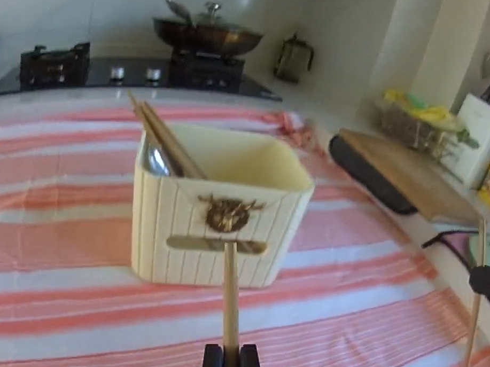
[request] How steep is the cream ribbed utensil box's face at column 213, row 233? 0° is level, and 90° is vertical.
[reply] 90°
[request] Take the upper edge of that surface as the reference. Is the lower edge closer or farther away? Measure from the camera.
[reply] farther away
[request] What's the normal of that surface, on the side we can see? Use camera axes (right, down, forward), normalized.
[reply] [0.15, 0.52, -0.84]
